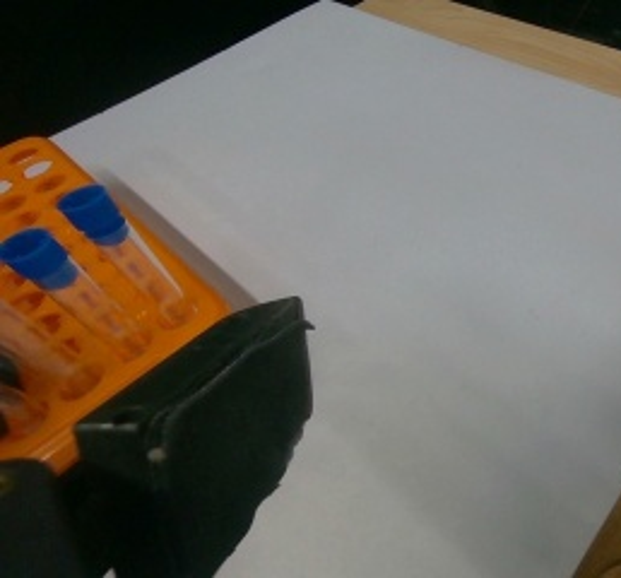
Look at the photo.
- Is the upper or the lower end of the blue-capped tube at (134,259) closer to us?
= the upper end
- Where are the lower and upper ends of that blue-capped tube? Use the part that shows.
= (188,318) and (73,192)
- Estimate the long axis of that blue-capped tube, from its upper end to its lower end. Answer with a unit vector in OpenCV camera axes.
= (0.22, 0.52, 0.82)
